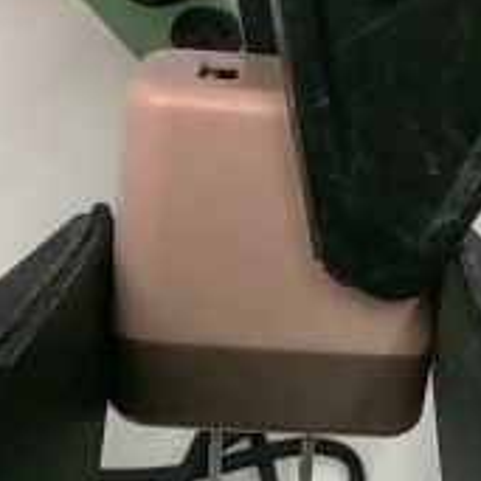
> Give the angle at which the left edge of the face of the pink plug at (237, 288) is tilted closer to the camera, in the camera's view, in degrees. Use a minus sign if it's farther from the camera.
-5
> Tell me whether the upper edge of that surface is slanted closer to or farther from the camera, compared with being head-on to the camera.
closer
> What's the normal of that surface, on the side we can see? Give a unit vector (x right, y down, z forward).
x=-0.08, y=0.32, z=-0.94
